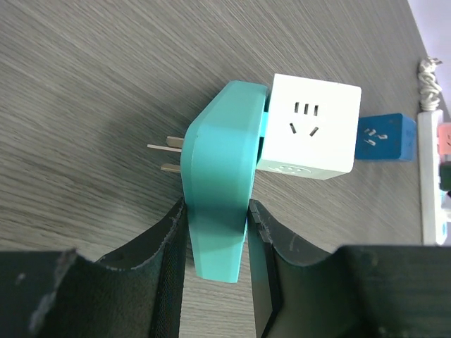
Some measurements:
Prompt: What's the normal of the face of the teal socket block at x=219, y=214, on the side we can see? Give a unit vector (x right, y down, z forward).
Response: [-0.10, 0.67, -0.73]

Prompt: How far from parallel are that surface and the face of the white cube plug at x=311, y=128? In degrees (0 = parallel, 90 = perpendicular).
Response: 52°.

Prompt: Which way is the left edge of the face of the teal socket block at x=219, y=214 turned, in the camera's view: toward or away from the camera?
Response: Away from the camera.

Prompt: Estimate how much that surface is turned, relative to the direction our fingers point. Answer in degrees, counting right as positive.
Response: -6

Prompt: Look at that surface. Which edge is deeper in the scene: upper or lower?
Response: The lower edge.

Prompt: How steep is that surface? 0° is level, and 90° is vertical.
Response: 60°.

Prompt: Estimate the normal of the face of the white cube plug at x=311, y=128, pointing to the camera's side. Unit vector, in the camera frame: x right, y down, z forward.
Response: [0.00, -0.15, -0.99]

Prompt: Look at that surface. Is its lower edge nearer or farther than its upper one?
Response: Nearer.

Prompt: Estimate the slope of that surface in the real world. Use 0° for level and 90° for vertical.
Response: 42°.

